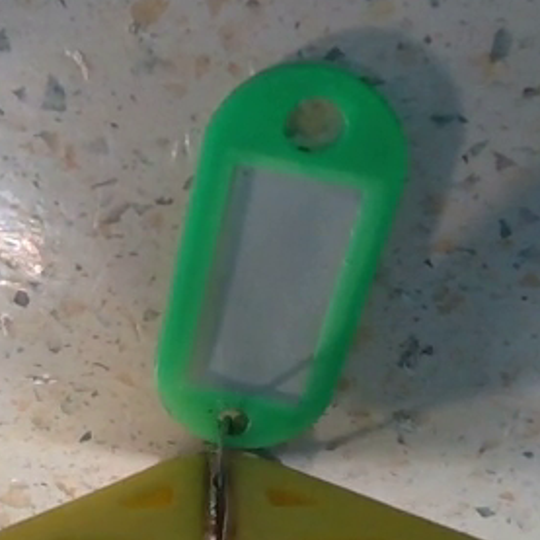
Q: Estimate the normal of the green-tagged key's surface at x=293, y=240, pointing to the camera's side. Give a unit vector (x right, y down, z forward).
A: (0.03, 0.49, -0.87)
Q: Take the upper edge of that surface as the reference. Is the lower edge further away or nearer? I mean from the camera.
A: further away
